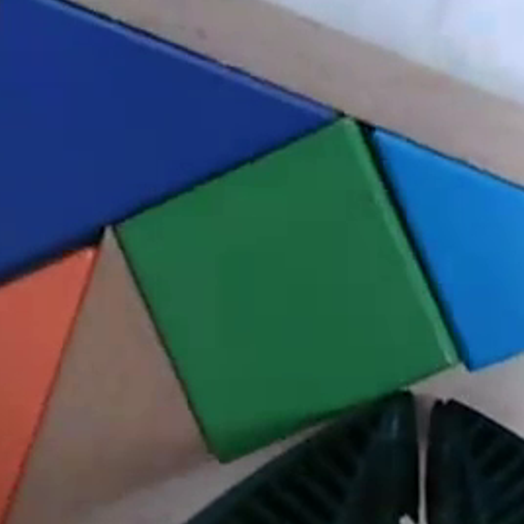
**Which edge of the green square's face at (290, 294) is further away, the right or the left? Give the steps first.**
Normal (right, down, forward): [-0.28, 0.11, -0.95]
Result: The left edge.

